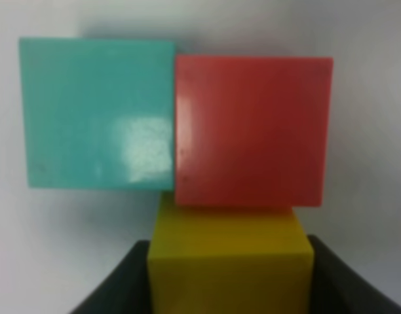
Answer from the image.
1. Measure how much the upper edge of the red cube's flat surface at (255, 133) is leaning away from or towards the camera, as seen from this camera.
6 deg towards
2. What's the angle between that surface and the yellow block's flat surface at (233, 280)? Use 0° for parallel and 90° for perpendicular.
7 deg
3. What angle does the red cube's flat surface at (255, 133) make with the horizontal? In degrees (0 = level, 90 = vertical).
1 deg
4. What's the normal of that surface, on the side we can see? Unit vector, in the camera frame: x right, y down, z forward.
(-0.04, 0.17, -0.99)
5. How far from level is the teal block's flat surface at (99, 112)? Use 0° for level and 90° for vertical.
2 deg
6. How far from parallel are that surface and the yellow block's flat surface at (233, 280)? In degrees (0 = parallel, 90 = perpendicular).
8 deg
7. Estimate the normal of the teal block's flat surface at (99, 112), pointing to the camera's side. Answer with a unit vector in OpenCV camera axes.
(-0.03, 0.15, -0.99)
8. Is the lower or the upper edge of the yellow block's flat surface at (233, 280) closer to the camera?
Upper
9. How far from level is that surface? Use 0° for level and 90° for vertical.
8 deg
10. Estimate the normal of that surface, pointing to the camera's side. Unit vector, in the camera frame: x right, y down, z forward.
(0.04, 0.26, -0.97)
